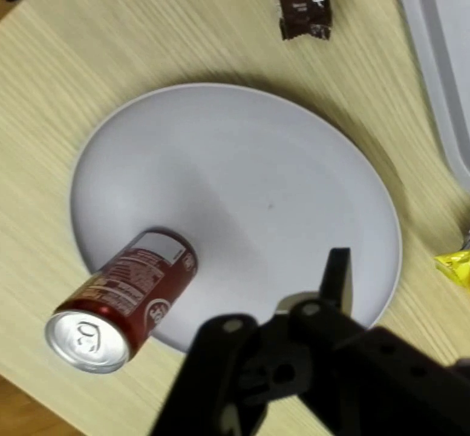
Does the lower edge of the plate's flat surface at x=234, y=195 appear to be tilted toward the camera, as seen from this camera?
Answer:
no
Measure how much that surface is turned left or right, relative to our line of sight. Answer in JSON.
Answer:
{"direction": "left", "degrees": 19}
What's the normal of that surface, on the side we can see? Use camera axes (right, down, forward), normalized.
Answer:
x=-0.30, y=0.47, z=-0.83
